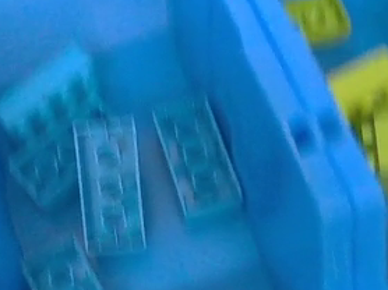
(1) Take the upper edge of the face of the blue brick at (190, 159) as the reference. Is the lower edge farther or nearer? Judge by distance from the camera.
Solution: nearer
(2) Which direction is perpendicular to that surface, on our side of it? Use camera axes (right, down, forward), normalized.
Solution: (-0.12, -0.48, -0.87)
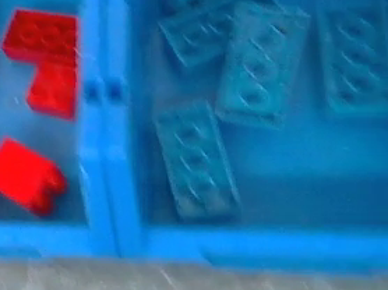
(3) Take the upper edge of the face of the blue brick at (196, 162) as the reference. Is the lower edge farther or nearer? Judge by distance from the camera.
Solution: nearer
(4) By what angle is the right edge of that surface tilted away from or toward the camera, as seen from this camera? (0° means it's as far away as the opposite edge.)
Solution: 4 deg away from the camera
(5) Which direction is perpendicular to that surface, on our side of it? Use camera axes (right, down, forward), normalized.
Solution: (0.06, -0.29, -0.95)
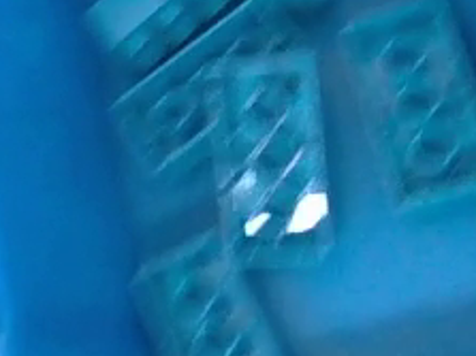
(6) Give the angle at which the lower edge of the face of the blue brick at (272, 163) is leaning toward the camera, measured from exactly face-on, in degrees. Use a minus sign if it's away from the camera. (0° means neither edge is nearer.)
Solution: -2
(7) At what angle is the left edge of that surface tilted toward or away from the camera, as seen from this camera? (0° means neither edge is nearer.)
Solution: 8 deg away from the camera
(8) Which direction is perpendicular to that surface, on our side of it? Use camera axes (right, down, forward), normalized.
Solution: (-0.17, 0.05, -0.98)
